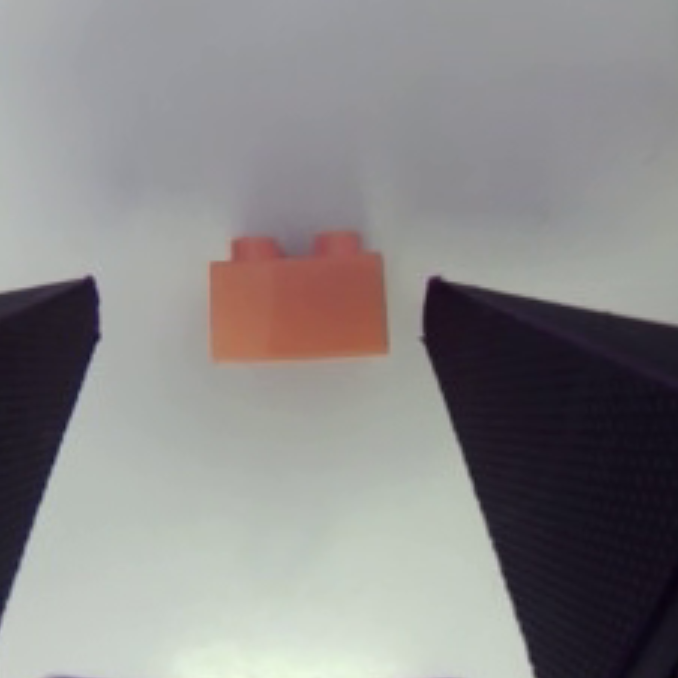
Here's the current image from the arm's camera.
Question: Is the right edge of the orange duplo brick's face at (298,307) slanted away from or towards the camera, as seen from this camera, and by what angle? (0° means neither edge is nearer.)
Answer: 3 degrees towards

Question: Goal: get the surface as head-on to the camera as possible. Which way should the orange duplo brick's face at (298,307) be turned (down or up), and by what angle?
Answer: turn it 1 degree up

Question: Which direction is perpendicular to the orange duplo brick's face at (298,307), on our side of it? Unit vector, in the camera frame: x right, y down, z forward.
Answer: x=0.01, y=0.06, z=-1.00

